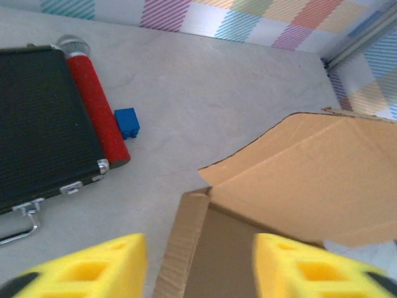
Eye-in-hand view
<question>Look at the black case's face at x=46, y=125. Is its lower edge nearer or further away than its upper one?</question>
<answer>nearer</answer>
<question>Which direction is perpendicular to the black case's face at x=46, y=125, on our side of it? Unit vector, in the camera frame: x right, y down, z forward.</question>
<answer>x=0.39, y=-0.34, z=-0.86</answer>
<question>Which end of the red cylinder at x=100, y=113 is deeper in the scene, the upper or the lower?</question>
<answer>upper</answer>
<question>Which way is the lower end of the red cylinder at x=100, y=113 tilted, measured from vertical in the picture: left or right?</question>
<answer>right</answer>
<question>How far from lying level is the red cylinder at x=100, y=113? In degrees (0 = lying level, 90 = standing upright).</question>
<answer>2 degrees</answer>
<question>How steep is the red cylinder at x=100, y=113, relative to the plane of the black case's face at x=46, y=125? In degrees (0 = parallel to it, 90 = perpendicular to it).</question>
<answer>1 degree</answer>
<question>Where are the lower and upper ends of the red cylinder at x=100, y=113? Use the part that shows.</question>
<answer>x=121, y=165 and x=77, y=55</answer>
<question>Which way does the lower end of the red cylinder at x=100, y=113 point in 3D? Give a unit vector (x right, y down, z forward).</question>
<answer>x=0.41, y=0.90, z=-0.14</answer>
